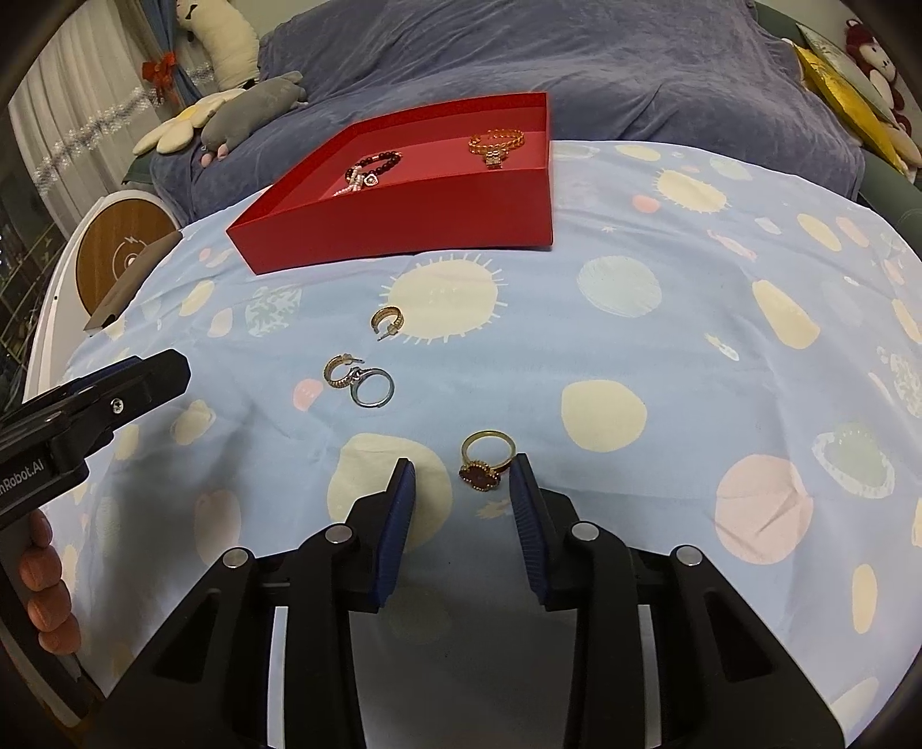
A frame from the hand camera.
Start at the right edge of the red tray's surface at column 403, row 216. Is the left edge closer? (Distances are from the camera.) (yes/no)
No.
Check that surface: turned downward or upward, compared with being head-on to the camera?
Down.
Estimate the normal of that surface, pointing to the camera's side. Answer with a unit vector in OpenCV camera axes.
x=-0.19, y=0.82, z=-0.53
